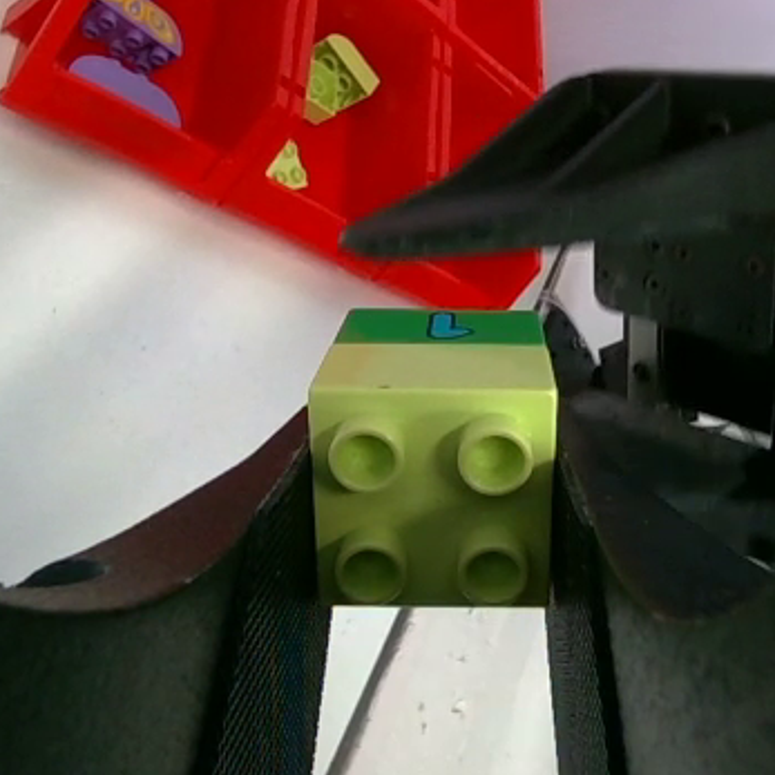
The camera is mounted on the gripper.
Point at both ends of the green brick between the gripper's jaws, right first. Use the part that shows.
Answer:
column 544, row 328 and column 338, row 328
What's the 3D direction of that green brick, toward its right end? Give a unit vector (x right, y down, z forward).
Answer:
x=1.00, y=0.00, z=0.05
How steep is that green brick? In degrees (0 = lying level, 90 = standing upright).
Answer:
43°
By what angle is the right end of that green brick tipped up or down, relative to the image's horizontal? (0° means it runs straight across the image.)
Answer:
0°
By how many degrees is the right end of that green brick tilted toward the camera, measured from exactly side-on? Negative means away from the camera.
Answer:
-6
